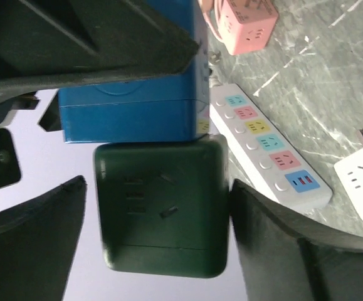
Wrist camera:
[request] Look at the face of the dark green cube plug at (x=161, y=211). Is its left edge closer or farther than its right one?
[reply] Farther
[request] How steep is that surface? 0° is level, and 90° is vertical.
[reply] 69 degrees
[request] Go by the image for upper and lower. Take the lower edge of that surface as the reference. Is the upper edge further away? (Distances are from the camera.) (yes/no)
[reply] No
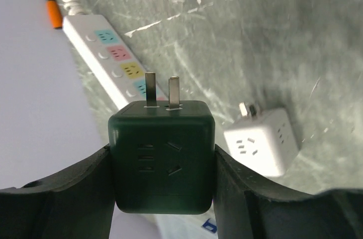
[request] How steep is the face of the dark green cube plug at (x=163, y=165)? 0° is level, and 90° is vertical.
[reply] 42 degrees
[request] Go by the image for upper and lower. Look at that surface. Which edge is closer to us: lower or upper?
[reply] The upper edge
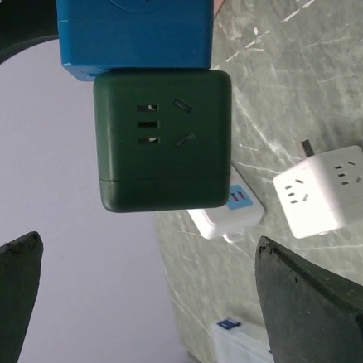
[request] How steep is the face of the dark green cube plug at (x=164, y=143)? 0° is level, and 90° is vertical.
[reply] 73 degrees
